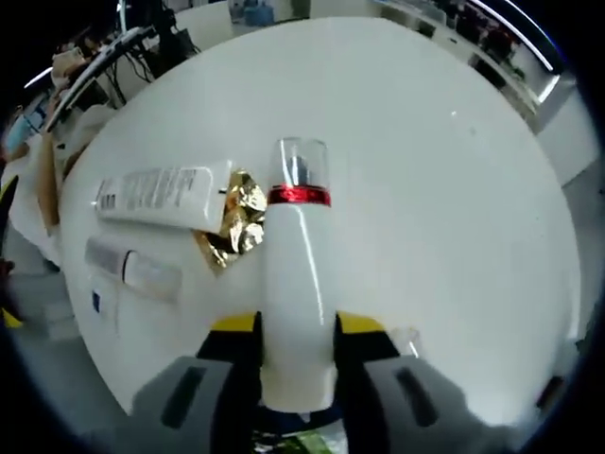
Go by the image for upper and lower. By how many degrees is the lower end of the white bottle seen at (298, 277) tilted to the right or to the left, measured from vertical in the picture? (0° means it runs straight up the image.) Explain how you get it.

Ends: lower (296, 412); upper (300, 138)
Result: Left by 1 deg.

